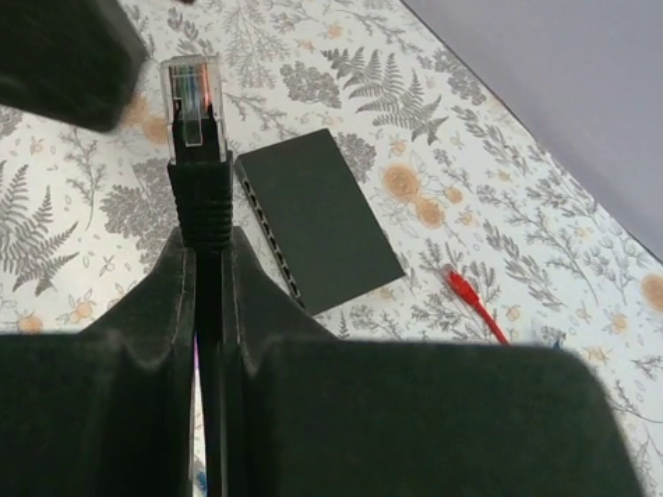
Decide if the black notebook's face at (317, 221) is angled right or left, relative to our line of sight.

right

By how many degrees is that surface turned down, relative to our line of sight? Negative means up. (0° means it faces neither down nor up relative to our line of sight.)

-20

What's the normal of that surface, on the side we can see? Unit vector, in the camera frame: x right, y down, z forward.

(0.34, -0.28, -0.90)

